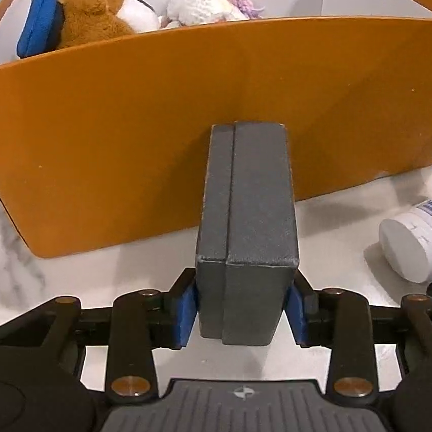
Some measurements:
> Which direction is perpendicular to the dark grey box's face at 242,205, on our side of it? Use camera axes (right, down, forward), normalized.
(-0.03, -0.67, -0.75)
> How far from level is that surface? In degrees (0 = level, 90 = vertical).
2°
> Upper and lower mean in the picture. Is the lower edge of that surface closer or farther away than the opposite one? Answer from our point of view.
Closer
